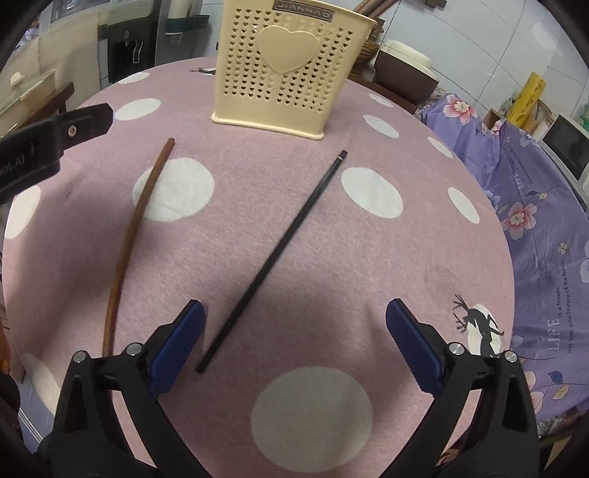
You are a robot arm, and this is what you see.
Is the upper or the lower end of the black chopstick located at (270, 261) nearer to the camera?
the lower end

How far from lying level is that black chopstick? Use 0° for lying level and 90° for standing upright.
0°

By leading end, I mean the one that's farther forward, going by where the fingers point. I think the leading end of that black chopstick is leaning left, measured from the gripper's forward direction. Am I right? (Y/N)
N

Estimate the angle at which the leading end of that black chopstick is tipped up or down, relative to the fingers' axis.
34° up

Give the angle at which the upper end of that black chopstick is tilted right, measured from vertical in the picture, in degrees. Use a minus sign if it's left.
34

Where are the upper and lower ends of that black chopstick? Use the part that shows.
(345, 150) and (197, 372)

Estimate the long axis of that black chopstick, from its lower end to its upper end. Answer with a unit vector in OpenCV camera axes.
x=0.43, y=-0.68, z=0.59

